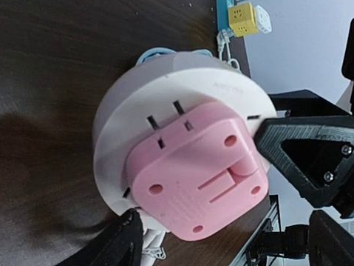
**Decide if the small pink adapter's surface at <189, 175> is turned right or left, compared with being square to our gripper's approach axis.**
right

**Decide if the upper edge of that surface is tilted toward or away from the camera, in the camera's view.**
toward the camera

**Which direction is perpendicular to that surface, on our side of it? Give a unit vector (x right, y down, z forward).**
x=0.21, y=0.48, z=-0.85

